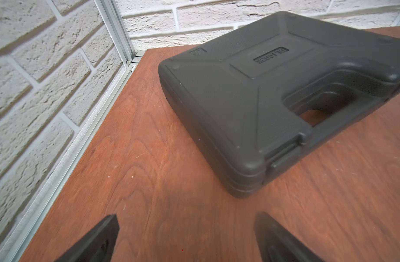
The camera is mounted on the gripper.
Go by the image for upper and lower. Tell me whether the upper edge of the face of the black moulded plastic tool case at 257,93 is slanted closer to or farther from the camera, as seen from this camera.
Farther.
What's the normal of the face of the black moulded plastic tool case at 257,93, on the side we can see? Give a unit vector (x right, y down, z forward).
[-0.11, -0.60, -0.80]
